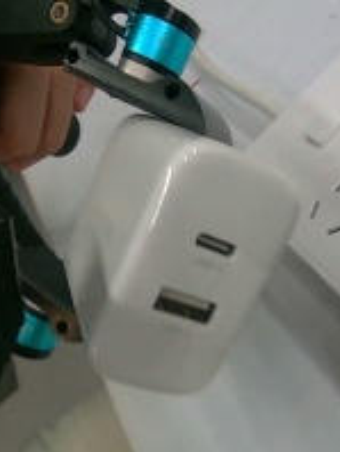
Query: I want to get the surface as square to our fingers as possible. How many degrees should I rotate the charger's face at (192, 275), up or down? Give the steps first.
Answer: Normal (right, down, forward): [0.14, 0.26, -0.95]
Fingers: [-0.03, -0.22, 0.98]
Result: Turn it 3° up.
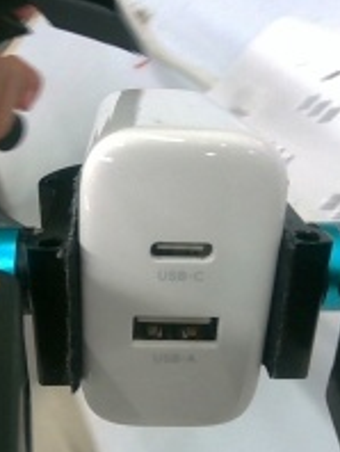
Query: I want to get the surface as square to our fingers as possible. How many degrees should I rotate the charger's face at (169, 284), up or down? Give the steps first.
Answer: Normal (right, down, forward): [0.07, 0.35, -0.93]
Fingers: [-0.10, -0.30, 0.95]
Result: Turn it 3° up.
